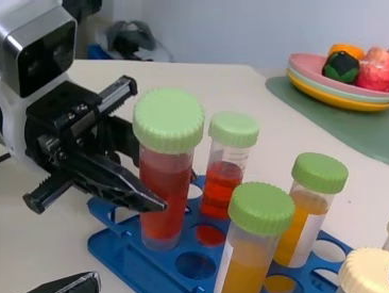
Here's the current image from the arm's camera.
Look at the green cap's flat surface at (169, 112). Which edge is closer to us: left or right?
Left.
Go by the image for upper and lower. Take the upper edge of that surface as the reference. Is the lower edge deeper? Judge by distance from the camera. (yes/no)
No.
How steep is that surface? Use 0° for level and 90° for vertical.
14 deg.
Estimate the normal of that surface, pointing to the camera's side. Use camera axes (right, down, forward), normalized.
(0.21, -0.75, -0.63)
